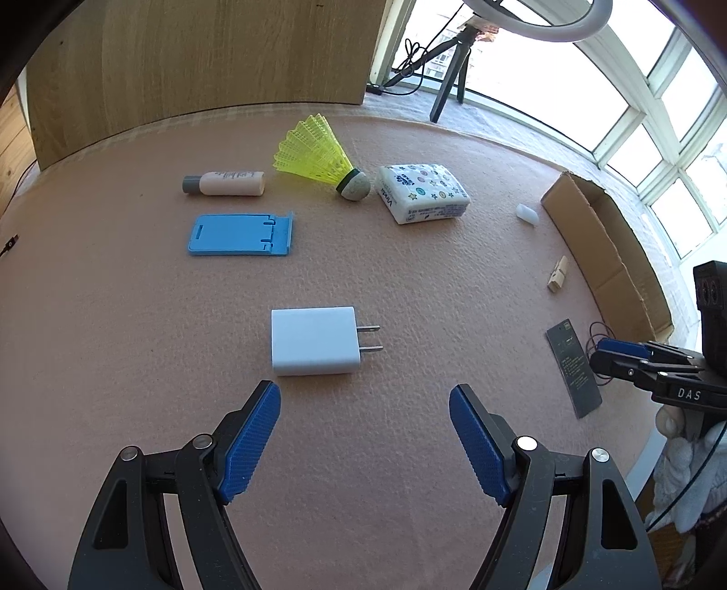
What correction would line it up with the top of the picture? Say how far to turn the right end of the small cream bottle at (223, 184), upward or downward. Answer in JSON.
{"turn": "none", "degrees": 0}
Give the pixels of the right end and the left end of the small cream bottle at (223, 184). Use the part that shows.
(264, 185) and (182, 185)
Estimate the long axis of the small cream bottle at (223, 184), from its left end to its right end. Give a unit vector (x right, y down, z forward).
(0.98, 0.09, 0.19)
